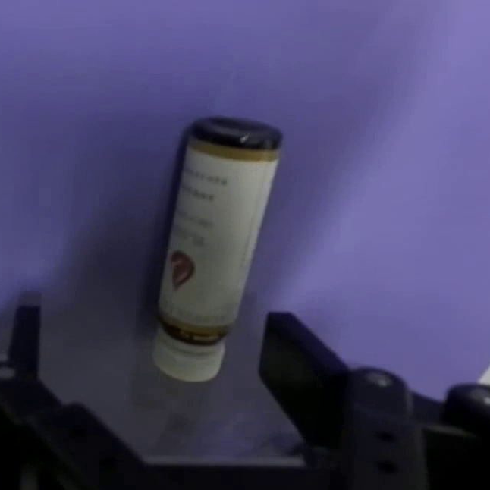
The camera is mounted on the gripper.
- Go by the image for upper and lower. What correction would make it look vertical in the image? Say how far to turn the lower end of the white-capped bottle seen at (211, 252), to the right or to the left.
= Turn it 13 degrees right.
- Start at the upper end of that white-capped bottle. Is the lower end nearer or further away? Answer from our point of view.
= Further away.
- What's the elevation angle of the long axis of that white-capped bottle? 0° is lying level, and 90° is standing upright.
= 2 degrees.
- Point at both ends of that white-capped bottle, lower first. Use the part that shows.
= (182, 380) and (240, 119)
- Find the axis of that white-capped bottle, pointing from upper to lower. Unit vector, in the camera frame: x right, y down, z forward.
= (-0.21, 0.92, 0.33)
